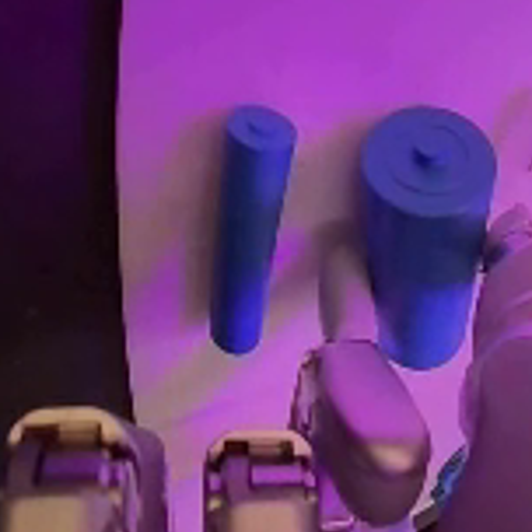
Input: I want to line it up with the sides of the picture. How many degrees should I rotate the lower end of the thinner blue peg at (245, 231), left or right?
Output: Turn it 7° right.
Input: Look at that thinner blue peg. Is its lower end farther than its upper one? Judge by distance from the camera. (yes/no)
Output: Yes.
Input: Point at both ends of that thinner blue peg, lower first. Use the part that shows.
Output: (232, 355) and (264, 107)
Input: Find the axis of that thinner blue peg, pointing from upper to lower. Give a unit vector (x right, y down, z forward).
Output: x=-0.14, y=0.75, z=0.64
